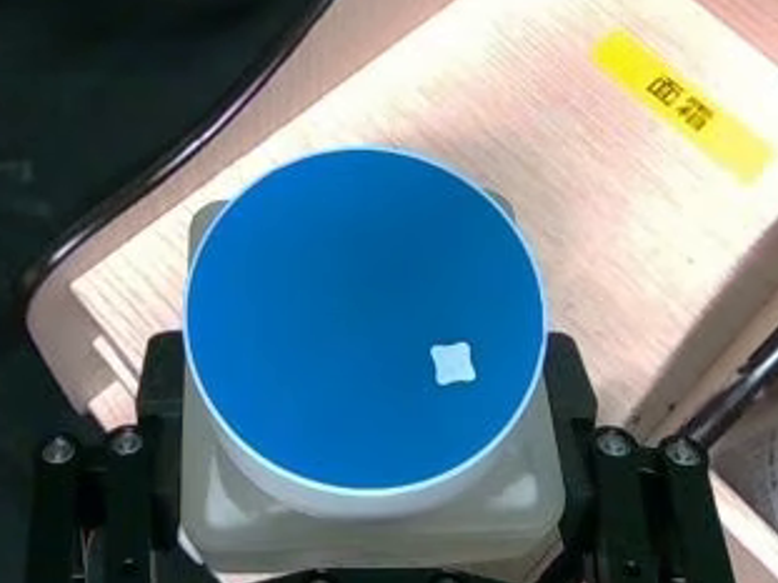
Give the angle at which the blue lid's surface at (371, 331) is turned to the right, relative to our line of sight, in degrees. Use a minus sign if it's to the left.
3

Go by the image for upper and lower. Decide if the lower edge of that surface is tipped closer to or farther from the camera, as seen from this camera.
Closer.

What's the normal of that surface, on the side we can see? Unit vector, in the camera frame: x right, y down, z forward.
x=0.06, y=-0.41, z=-0.91

